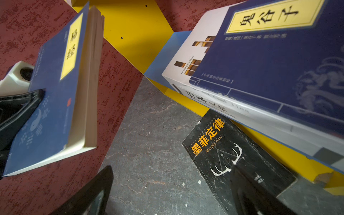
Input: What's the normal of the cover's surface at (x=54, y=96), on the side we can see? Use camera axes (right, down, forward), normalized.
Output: [-0.44, -0.27, -0.86]
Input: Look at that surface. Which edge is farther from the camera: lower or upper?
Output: Upper
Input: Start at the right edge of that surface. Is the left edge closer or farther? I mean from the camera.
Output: Farther
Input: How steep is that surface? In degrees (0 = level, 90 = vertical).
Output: 16°
